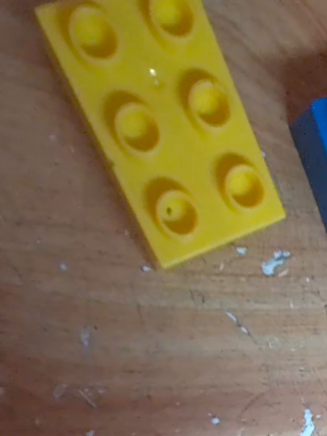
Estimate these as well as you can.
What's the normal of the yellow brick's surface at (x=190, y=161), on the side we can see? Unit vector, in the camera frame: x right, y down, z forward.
x=0.07, y=-0.17, z=-0.98

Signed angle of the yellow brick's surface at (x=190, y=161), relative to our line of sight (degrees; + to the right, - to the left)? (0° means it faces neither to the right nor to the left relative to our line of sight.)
7

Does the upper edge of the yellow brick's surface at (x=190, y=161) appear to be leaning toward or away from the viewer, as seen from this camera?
Away from the viewer

